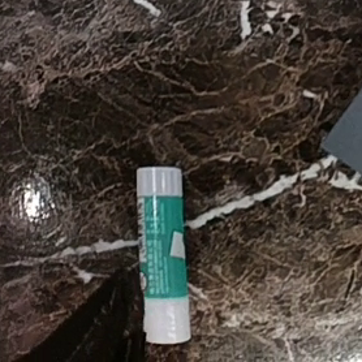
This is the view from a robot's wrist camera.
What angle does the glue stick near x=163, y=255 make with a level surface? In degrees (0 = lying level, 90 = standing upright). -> 1 deg
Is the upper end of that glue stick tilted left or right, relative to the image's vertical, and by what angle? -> 5 deg left
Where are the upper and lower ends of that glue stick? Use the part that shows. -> x=157, y=167 and x=172, y=343
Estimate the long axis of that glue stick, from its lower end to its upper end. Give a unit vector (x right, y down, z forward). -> [-0.05, -0.99, 0.13]
